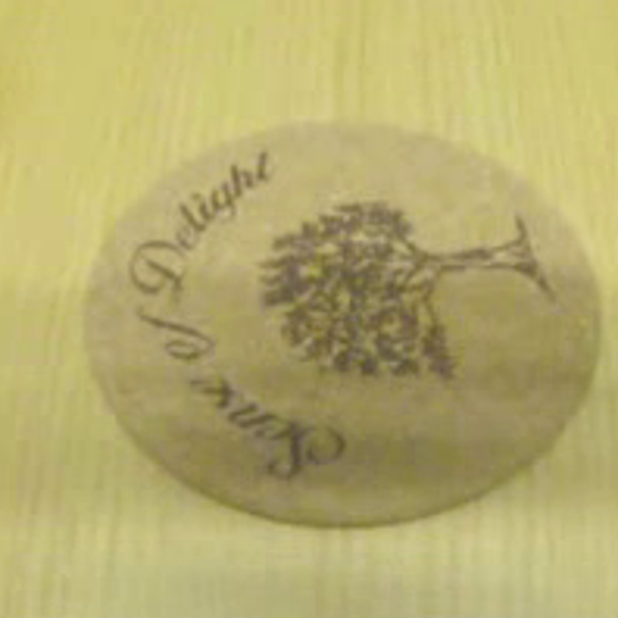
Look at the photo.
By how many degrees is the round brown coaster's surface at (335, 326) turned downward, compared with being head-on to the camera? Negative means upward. -32
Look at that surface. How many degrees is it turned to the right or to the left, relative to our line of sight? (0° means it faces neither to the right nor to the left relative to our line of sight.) Right by 3 degrees
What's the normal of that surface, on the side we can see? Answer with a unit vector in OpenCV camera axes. x=0.02, y=-0.54, z=-0.84
